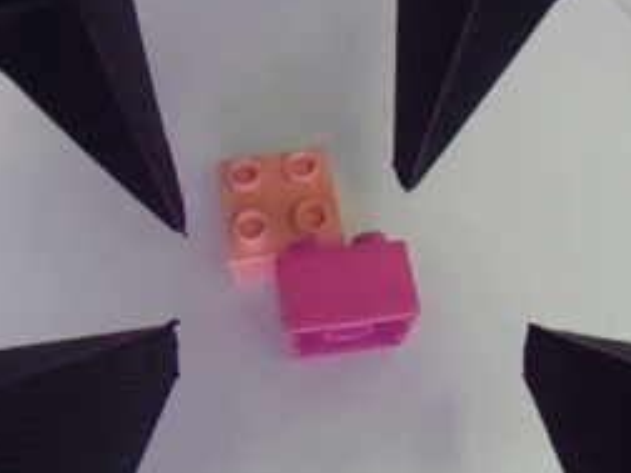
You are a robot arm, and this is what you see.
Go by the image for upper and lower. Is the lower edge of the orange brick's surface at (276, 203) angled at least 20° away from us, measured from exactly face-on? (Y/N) N
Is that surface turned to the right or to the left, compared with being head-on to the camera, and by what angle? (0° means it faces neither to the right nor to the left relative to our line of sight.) Left by 5°.
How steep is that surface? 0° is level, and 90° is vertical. 1°.
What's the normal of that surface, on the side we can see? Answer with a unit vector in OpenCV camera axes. [-0.01, -0.43, -0.90]
